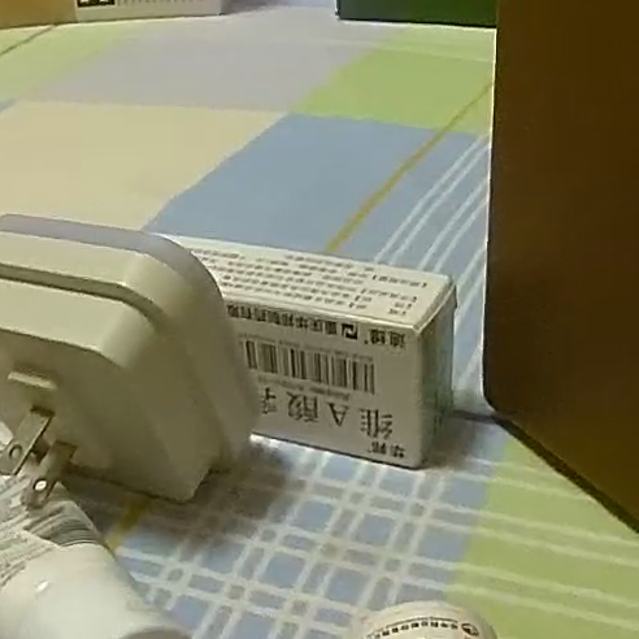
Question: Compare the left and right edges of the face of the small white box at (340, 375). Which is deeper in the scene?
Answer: The left edge

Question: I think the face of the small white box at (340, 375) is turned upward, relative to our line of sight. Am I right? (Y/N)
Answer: N

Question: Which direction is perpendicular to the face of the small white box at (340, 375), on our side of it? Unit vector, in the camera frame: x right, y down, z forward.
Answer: (-0.39, 0.43, -0.81)

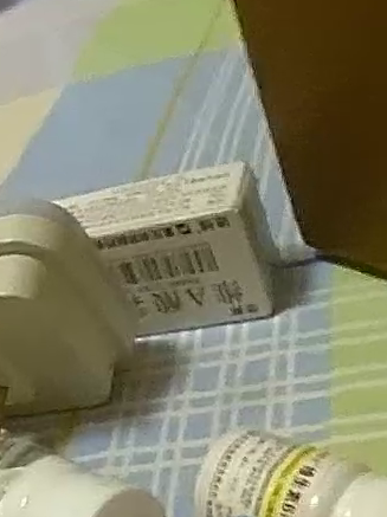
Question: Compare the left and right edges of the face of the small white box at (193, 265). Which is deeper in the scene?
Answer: The left edge

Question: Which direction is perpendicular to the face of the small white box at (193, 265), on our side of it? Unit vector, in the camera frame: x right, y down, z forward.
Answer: (-0.17, 0.55, -0.81)

